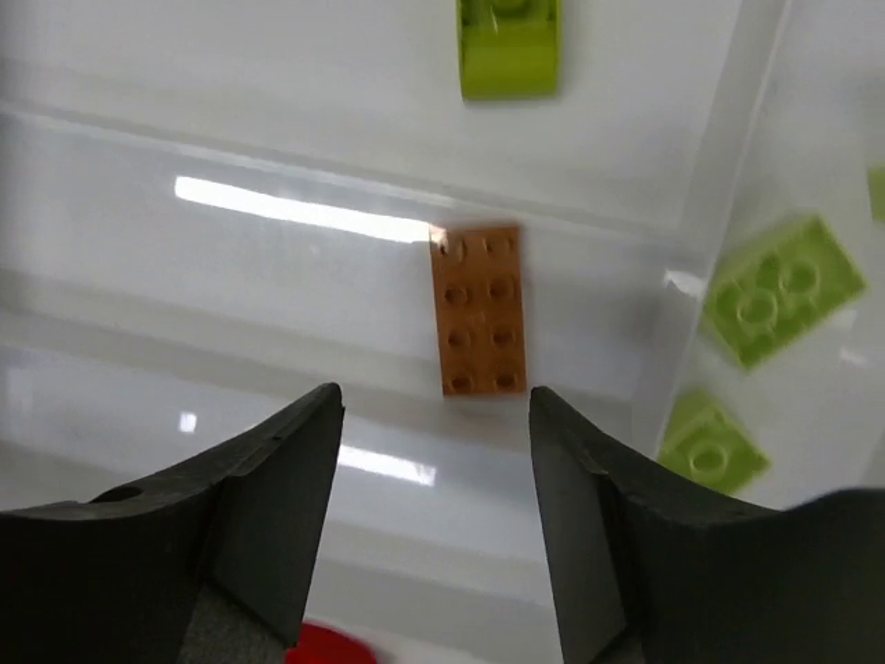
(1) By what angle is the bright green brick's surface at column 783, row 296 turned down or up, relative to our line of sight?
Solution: 9° down
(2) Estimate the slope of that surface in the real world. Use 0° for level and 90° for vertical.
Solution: 2°
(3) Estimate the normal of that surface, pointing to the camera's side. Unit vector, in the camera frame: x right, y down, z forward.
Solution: x=-0.08, y=0.19, z=-0.98
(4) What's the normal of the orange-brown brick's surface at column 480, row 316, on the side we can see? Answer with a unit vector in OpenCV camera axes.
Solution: x=-0.17, y=0.18, z=-0.97
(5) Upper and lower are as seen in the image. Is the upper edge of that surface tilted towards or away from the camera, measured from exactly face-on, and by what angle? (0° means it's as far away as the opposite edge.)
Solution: 9° towards the camera
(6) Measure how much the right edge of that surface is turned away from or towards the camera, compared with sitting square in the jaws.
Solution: 8° towards the camera
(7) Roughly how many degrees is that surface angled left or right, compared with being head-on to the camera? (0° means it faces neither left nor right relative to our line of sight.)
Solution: 6° left
